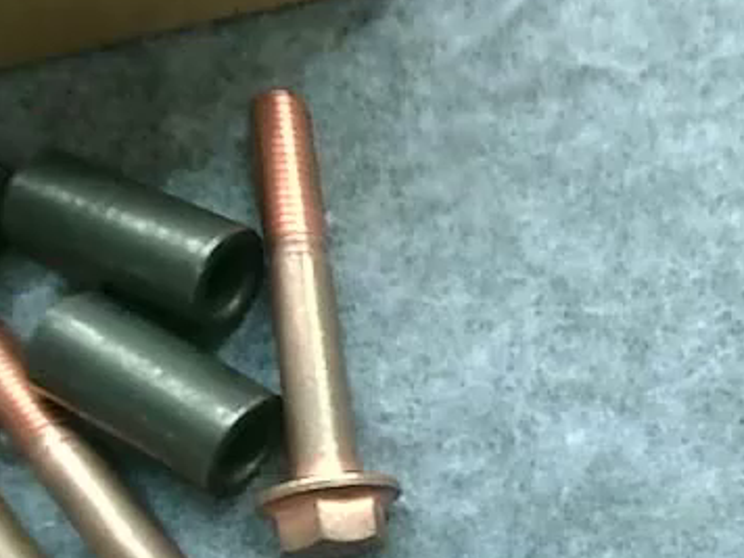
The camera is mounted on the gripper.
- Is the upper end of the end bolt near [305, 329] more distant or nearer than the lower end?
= more distant
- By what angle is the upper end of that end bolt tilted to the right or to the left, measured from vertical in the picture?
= 7 degrees left
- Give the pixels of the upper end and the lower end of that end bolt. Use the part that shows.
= [273, 90] and [334, 553]
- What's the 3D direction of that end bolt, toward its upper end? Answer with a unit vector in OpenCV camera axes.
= [-0.12, -0.89, 0.43]
